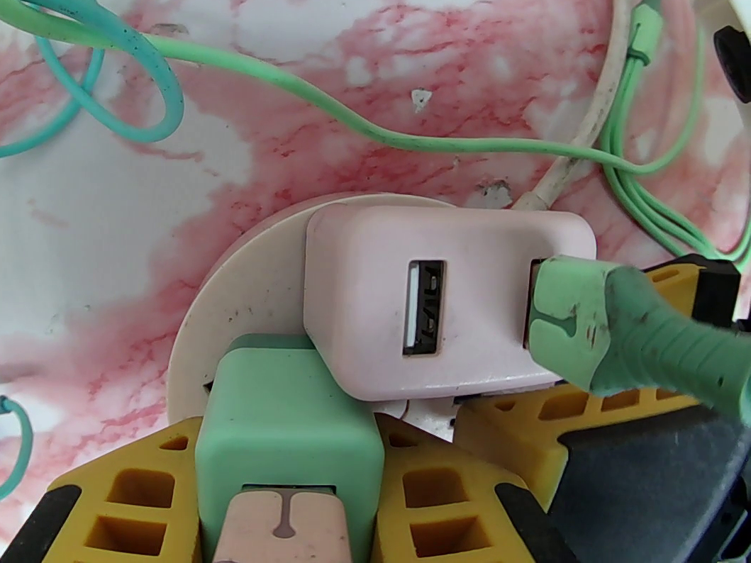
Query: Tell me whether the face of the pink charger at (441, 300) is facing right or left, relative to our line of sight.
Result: Right.
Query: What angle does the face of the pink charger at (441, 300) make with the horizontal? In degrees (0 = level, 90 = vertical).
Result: 4 deg.
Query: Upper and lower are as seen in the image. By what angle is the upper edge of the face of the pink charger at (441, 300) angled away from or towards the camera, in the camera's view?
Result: 11 deg towards.
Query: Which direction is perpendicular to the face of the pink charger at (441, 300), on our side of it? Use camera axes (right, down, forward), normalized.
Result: x=0.25, y=0.14, z=-0.96
